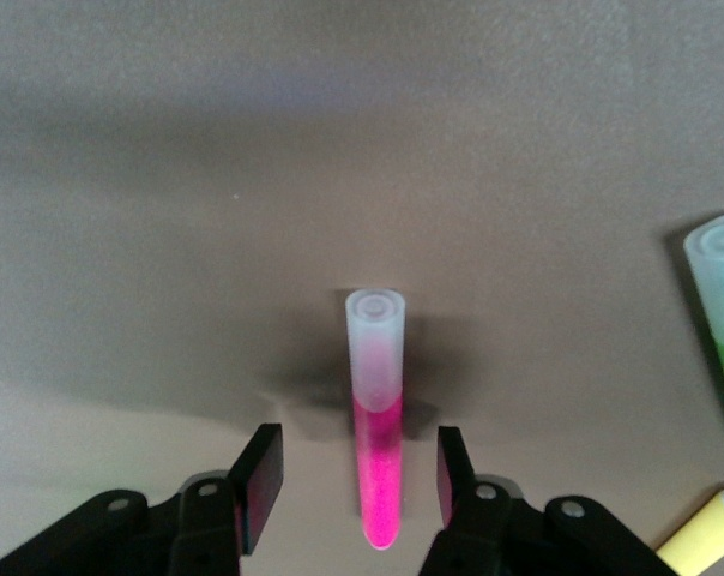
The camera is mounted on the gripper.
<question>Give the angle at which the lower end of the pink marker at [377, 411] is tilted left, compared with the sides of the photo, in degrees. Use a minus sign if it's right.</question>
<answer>-1</answer>
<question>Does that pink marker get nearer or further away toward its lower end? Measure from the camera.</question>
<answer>Further away.</answer>
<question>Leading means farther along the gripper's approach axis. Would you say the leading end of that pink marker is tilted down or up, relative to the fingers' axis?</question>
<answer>Down.</answer>
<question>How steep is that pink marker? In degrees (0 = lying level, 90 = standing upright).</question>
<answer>2°.</answer>
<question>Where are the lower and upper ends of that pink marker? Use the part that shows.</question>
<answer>[380, 549] and [374, 289]</answer>
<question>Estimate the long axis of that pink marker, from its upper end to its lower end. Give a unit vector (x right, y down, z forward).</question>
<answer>x=0.03, y=0.81, z=0.58</answer>
